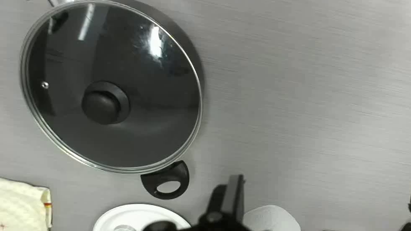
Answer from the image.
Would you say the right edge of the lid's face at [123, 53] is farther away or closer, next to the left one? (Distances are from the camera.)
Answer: closer
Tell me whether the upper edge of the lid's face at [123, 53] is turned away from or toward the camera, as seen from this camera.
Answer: toward
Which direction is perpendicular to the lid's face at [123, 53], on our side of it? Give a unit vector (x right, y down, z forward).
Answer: (-0.22, 0.37, -0.90)
